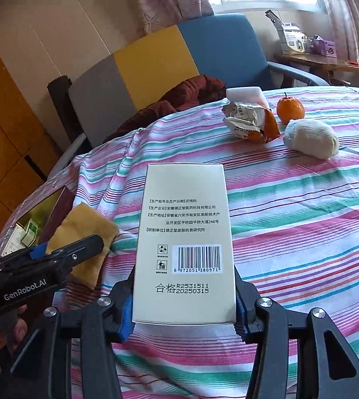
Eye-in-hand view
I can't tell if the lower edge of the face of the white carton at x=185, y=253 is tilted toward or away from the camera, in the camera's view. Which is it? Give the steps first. Normal (right, down, forward): (-0.05, -0.52, -0.85)
Result: toward the camera
